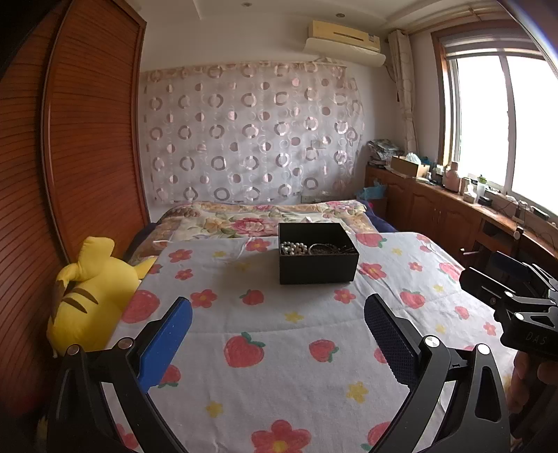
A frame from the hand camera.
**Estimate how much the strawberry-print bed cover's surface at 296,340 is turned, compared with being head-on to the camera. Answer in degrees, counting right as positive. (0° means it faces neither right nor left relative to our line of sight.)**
4

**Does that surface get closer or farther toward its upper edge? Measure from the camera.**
farther

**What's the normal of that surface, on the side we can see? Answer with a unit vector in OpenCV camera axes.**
x=0.00, y=-0.91, z=-0.41

